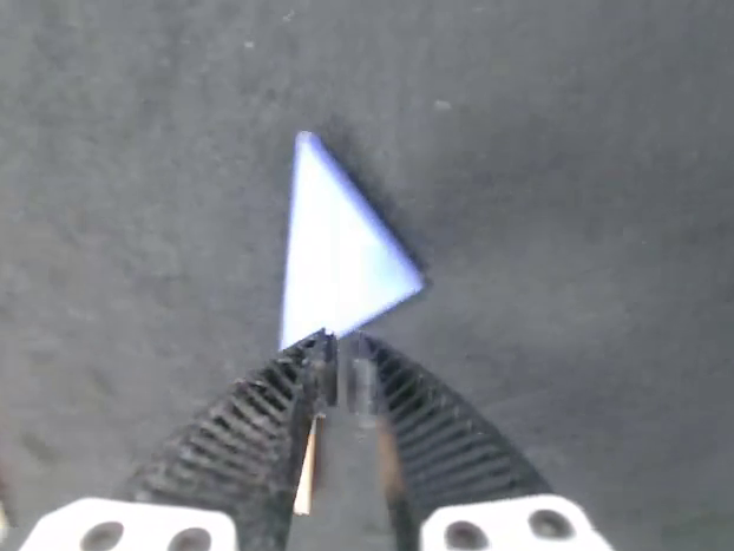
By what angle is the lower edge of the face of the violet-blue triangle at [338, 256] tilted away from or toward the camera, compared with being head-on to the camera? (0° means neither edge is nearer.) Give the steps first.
Normal (right, down, forward): [-0.06, 0.39, -0.92]
Result: Away from the camera by 21°.

